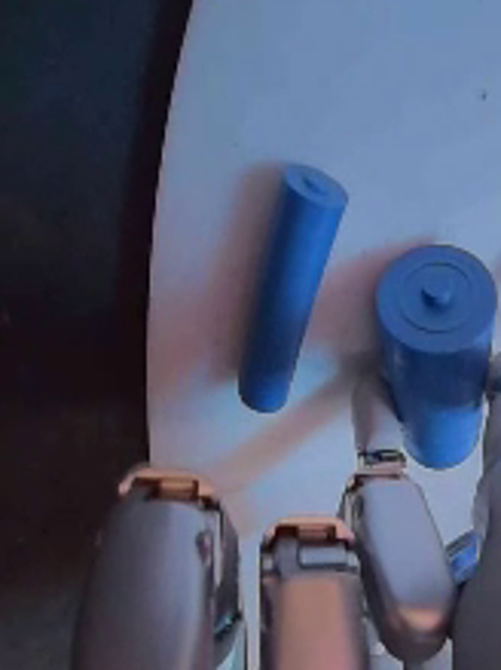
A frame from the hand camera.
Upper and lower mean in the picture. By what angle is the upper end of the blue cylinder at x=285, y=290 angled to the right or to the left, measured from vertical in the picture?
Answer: to the right by 14°
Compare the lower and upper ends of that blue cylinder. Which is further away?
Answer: the lower end
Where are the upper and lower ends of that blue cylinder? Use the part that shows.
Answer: x=318, y=171 and x=259, y=410
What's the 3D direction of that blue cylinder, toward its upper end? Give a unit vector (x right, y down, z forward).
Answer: x=0.17, y=-0.78, z=-0.60
